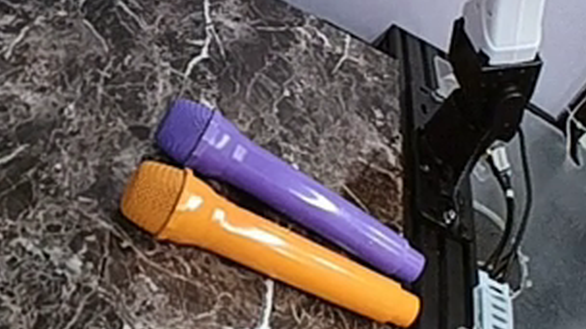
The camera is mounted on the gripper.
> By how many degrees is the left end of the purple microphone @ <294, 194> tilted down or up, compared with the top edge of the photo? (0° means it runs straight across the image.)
31 degrees up
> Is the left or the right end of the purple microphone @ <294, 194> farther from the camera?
the right end
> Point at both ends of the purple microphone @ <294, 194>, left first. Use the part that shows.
<165, 118> and <421, 272>
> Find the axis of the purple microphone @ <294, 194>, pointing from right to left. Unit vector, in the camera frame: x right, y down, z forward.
[-0.83, -0.49, -0.27]
